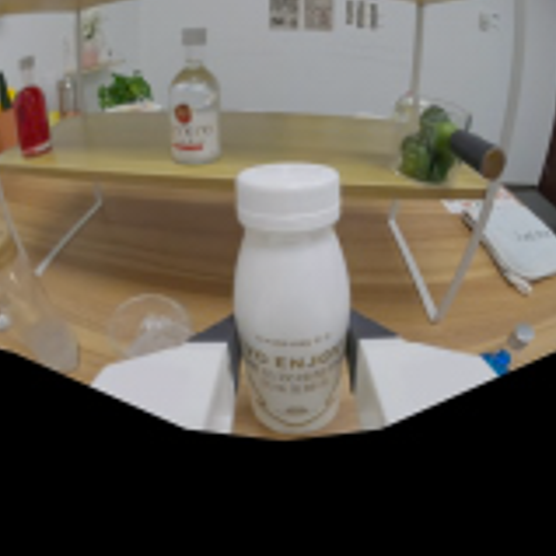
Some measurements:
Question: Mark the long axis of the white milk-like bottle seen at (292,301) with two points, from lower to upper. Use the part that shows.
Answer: (298,432) and (286,164)

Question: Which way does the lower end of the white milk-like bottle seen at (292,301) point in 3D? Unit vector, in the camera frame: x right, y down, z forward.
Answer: [0.05, 0.89, 0.46]

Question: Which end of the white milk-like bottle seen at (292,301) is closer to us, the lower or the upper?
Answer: Upper.

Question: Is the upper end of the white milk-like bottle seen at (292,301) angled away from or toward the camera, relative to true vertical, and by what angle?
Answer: Away by 16 degrees.

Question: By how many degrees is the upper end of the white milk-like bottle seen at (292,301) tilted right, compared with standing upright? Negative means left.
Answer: -7

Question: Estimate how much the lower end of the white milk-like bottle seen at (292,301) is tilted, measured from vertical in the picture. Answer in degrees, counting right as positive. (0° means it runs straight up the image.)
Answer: 3

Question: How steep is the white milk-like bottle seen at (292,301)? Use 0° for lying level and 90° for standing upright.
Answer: 73 degrees.

